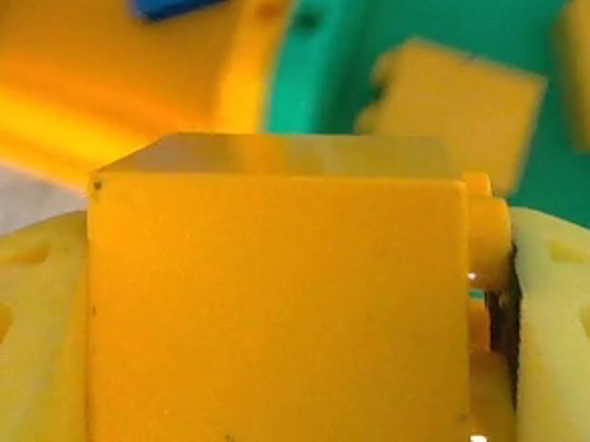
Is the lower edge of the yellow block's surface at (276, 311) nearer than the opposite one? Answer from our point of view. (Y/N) N
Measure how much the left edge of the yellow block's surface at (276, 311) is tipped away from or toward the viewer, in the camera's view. 2 degrees away from the viewer.
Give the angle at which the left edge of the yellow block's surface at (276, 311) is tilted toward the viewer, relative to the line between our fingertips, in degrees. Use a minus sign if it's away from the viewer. -1
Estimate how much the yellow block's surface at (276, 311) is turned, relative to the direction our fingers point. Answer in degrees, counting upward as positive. 28
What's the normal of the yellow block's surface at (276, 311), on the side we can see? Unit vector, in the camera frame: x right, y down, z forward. [-0.02, 0.29, -0.96]
